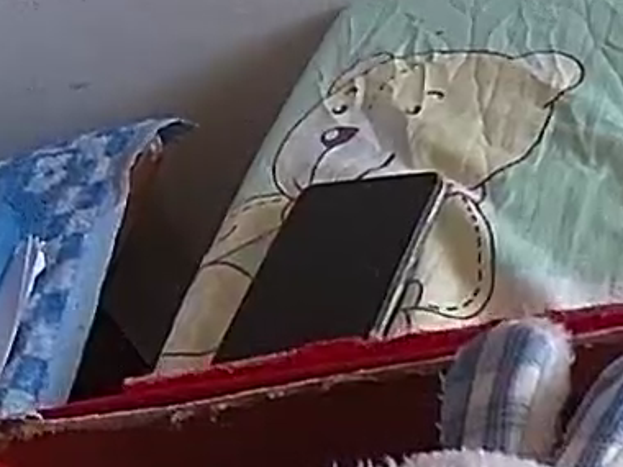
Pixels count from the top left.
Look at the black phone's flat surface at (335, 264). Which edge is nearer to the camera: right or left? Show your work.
Normal (right, down, forward): [-0.38, -0.74, -0.55]
Result: right
